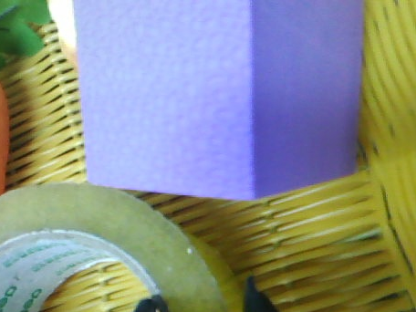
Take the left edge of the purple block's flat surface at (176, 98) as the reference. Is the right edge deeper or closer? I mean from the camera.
Closer
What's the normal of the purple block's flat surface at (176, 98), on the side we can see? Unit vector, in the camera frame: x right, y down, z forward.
(-0.53, 0.07, -0.84)
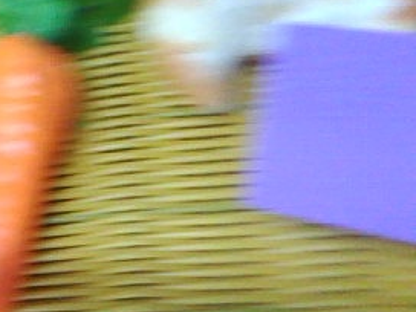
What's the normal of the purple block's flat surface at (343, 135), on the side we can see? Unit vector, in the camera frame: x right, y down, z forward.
(-0.13, 0.02, -0.99)
